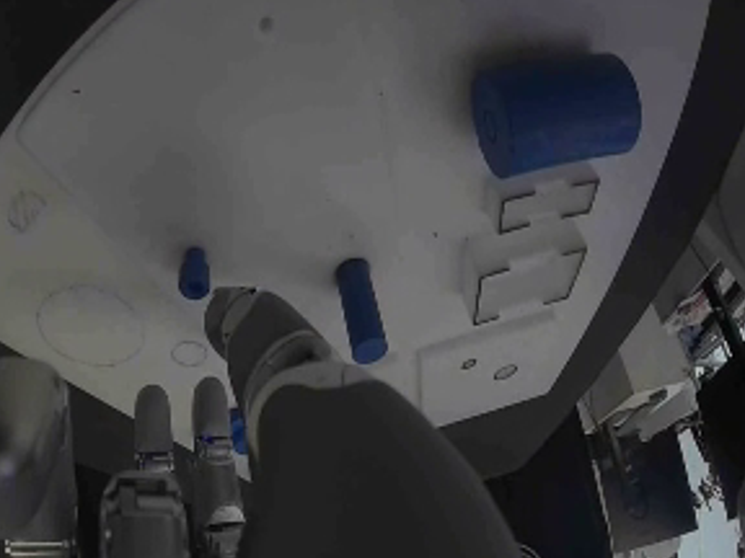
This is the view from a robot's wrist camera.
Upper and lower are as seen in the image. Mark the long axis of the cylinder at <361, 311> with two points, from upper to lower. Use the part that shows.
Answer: <348, 260> and <373, 362>
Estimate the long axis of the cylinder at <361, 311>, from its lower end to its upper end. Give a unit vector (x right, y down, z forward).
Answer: x=-0.25, y=-0.77, z=0.58
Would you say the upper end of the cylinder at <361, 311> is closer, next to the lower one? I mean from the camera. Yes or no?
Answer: No.
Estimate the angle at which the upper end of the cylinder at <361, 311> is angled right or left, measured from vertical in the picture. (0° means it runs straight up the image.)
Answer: Left by 13°.
